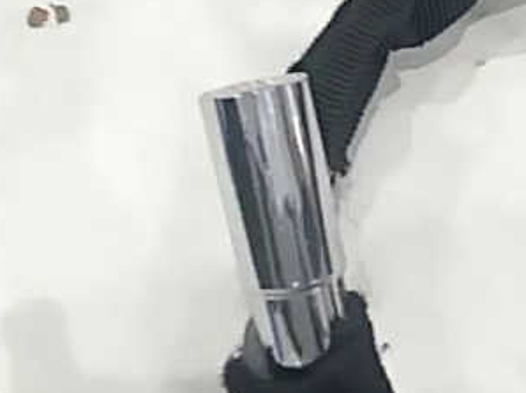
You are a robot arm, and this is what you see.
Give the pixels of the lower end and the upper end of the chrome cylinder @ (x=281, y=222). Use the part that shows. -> (x=306, y=364) and (x=256, y=80)
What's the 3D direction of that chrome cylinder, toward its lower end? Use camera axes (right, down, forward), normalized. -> [0.17, 0.98, 0.10]
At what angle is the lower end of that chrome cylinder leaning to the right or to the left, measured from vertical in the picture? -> 10° right
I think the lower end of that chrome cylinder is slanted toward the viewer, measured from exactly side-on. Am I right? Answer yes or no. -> no
